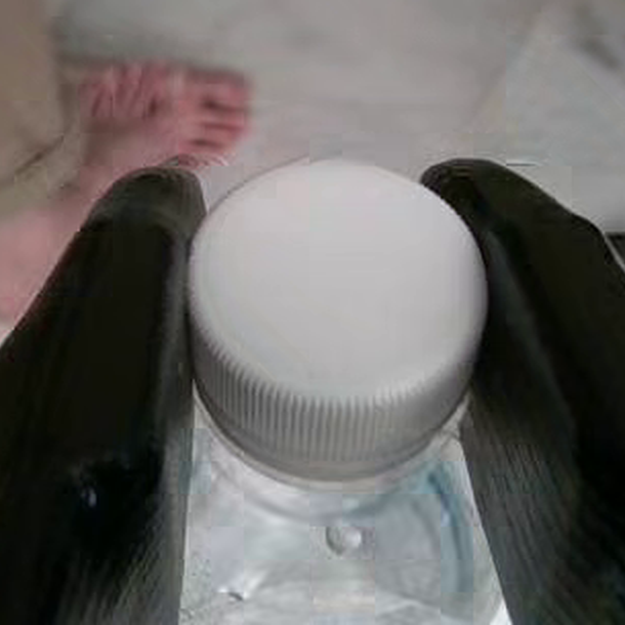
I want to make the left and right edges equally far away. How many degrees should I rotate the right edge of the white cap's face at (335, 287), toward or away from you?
Turn it 2° toward me
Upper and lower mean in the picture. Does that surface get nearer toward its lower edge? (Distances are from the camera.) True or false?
True
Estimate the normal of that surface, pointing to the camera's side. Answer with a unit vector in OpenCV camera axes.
x=0.01, y=-0.54, z=-0.84
